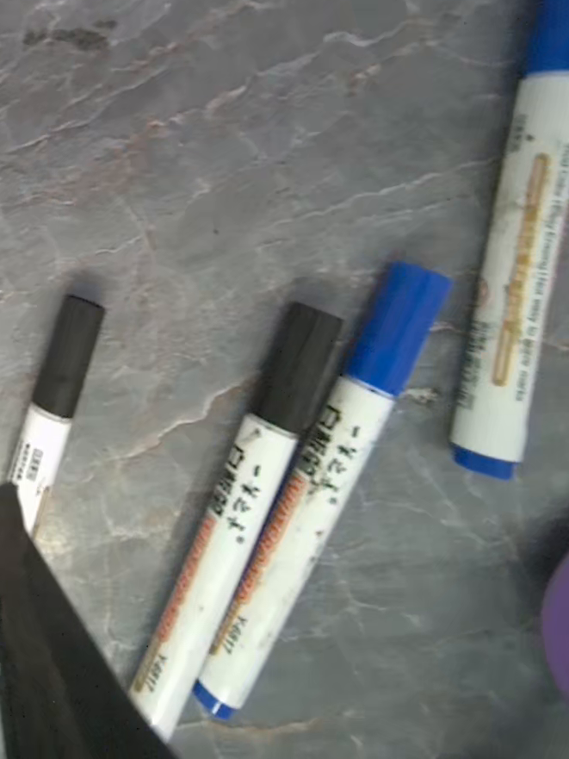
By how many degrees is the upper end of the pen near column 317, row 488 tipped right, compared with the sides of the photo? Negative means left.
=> 26
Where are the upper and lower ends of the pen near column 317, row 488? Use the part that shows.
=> column 424, row 268 and column 209, row 712
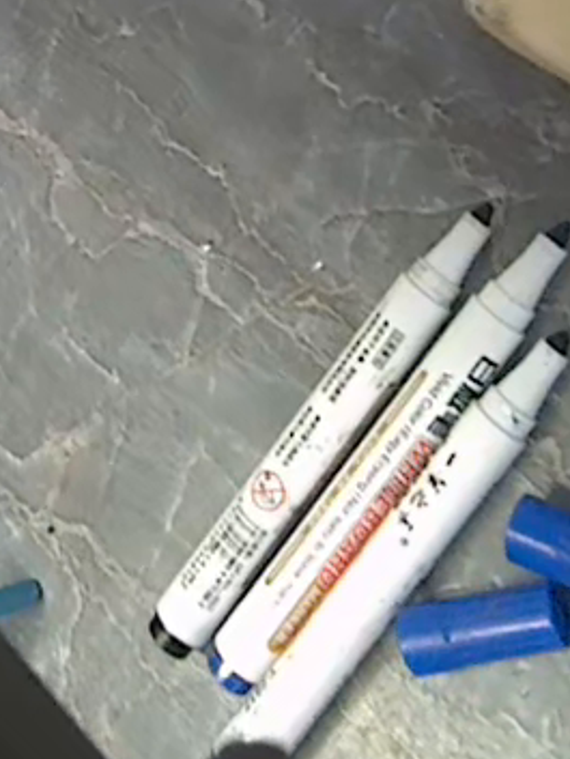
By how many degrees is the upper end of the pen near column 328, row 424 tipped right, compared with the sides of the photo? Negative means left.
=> 37
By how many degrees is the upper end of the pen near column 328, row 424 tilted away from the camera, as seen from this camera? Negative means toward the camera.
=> -13
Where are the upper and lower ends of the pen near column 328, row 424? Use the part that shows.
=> column 494, row 205 and column 160, row 646
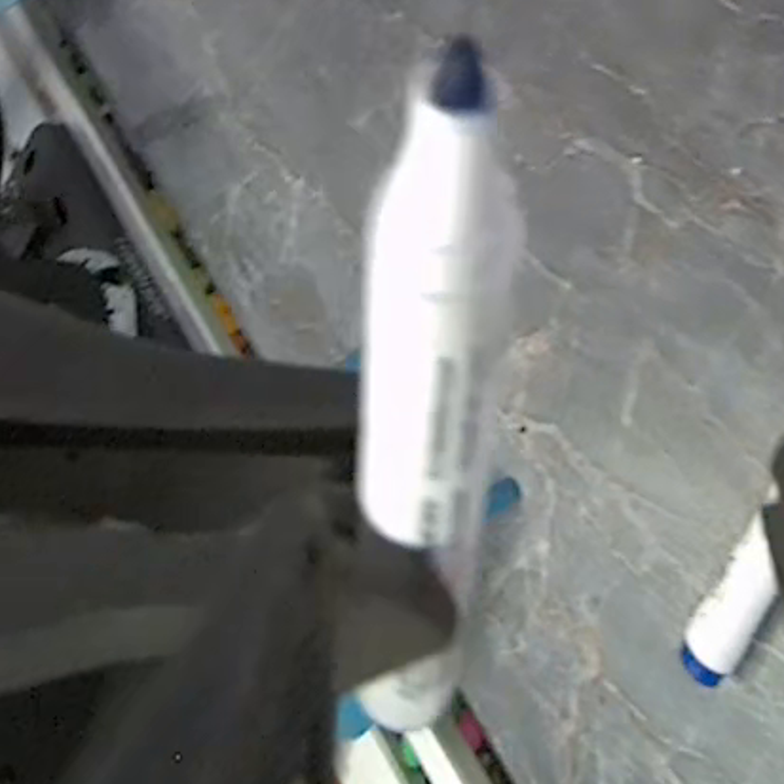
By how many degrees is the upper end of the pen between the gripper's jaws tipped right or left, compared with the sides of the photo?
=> Right by 4°.
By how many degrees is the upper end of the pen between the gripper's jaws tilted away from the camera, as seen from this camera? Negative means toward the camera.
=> -56
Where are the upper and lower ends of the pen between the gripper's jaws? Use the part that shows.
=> column 452, row 37 and column 414, row 635
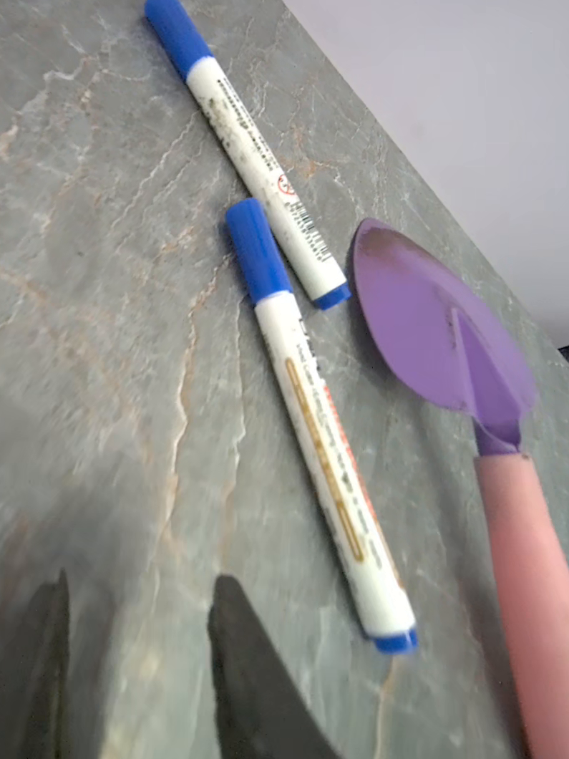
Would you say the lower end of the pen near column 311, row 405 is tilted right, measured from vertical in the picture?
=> Yes.
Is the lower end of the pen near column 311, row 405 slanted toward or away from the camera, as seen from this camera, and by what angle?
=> Toward by 1°.
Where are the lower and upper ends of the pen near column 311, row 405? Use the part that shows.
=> column 400, row 653 and column 238, row 203
